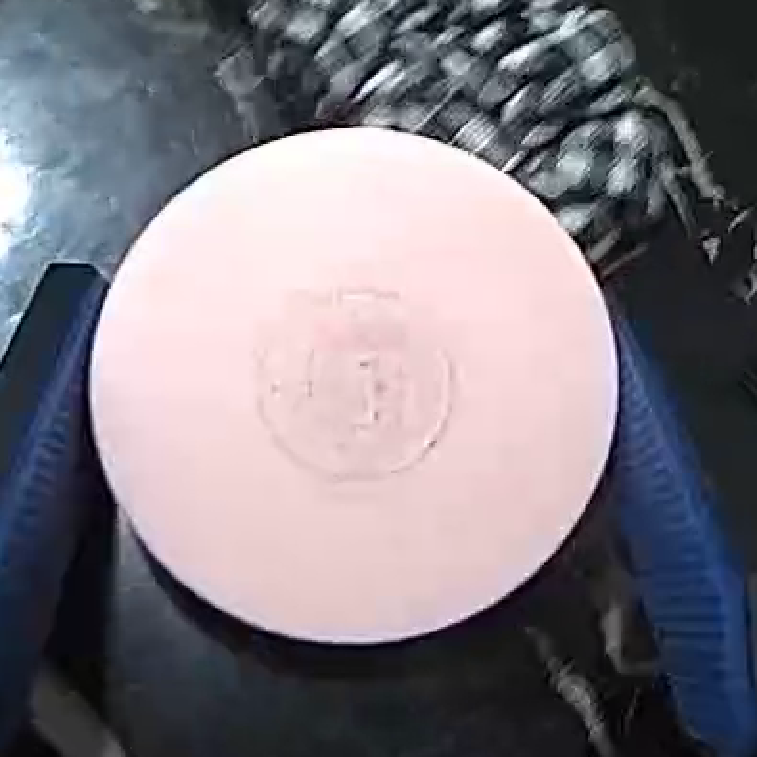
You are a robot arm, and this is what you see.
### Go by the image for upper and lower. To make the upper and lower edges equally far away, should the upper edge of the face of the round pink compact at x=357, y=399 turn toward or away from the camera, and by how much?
Turn it toward the camera by 1°.

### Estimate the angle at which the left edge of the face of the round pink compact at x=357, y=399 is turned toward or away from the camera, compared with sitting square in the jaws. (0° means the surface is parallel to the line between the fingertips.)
Toward by 1°.

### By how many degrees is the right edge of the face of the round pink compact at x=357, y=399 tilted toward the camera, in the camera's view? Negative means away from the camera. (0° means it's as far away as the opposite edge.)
-2

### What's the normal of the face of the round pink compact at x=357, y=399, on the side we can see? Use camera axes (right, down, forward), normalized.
[0.06, -0.03, -1.00]

